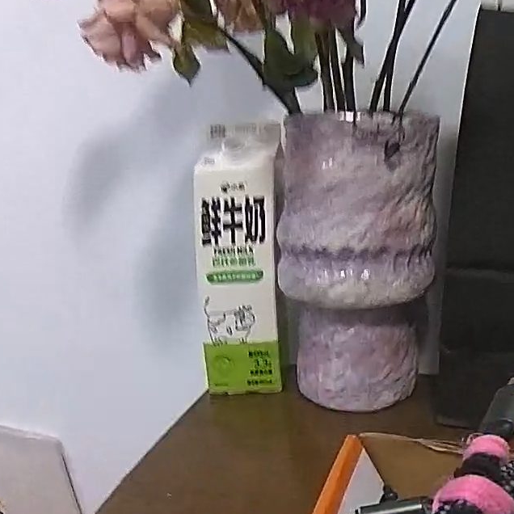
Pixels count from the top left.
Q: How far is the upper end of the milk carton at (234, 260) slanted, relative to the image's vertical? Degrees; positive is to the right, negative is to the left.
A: -3
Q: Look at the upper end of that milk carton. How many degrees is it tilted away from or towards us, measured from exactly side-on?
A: Towards by 11 degrees.
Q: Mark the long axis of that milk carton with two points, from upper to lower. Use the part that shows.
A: (234, 124) and (246, 395)
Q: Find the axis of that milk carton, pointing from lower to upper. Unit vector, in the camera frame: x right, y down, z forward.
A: x=-0.06, y=-0.98, z=-0.18
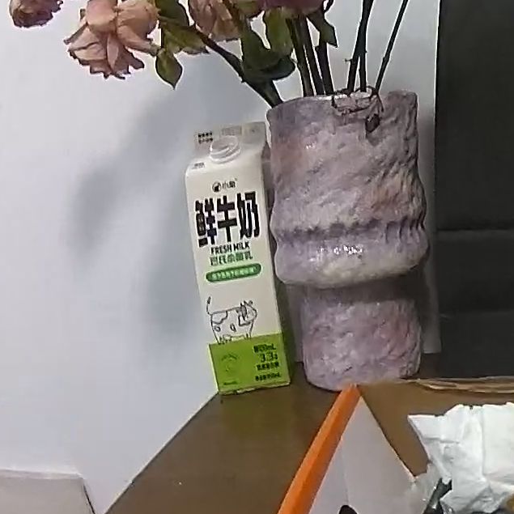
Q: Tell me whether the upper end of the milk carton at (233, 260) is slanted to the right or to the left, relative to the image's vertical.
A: Left.
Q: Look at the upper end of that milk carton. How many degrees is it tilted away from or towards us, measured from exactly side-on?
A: Towards by 6 degrees.
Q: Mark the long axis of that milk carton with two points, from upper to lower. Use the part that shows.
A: (219, 128) and (258, 391)
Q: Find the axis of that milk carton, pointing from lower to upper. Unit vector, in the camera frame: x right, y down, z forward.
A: x=-0.17, y=-0.98, z=-0.11
